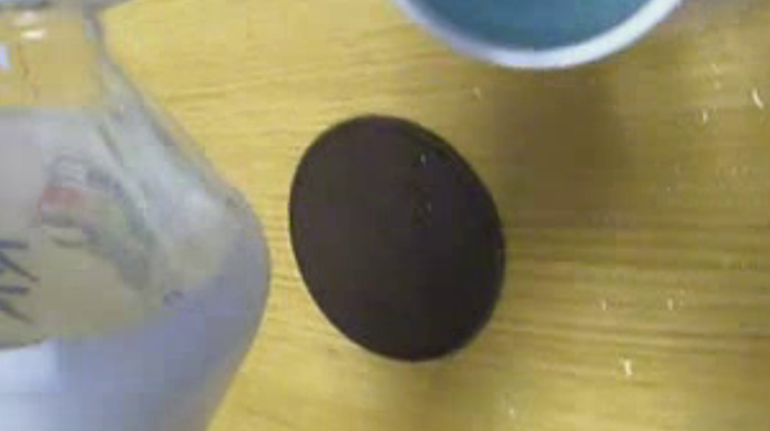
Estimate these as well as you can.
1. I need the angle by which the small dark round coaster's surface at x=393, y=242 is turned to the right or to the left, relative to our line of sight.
To the left by 38°
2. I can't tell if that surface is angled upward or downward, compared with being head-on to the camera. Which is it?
Downward
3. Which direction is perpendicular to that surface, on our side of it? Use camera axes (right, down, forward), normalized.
[-0.59, 0.31, -0.74]
